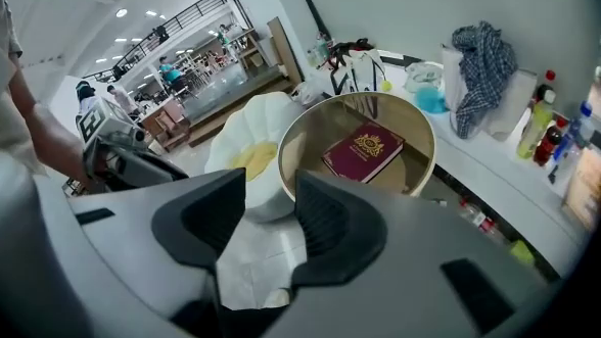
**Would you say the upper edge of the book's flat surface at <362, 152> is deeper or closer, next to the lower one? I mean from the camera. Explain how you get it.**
Normal (right, down, forward): [-0.36, -0.51, -0.78]
Result: deeper

